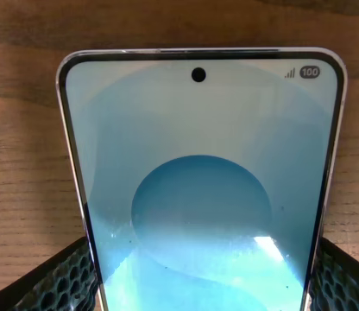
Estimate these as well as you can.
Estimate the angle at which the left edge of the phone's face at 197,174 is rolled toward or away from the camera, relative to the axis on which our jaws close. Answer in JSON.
{"direction": "away", "degrees": 2}
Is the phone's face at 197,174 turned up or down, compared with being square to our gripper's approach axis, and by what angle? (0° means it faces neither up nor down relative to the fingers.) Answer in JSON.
{"direction": "up", "degrees": 5}
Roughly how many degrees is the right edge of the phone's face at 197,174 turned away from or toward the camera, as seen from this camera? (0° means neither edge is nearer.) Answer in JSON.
{"direction": "toward", "degrees": 3}
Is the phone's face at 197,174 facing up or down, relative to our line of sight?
Down.
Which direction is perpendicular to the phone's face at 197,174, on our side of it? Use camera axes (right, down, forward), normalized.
x=-0.11, y=0.35, z=-0.93
